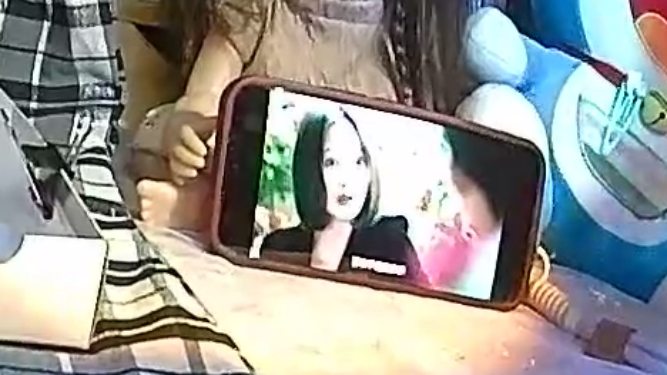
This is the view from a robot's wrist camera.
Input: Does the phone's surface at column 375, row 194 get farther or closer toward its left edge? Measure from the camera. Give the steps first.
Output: Normal (right, down, forward): [0.36, 0.10, -0.93]
Result: Closer
